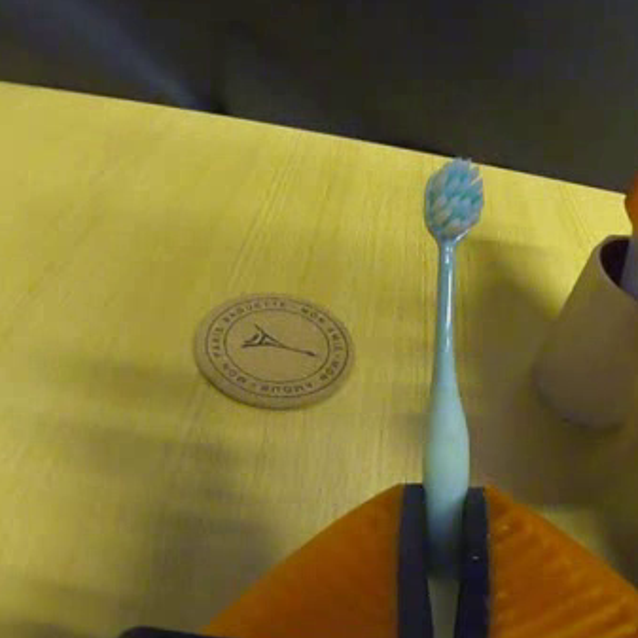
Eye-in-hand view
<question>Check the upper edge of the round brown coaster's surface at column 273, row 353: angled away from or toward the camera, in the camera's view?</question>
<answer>Away.</answer>
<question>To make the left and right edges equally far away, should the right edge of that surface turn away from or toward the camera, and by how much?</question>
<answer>Turn it 4° toward the camera.</answer>
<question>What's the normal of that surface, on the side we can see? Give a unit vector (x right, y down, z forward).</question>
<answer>[0.11, -0.71, -0.70]</answer>
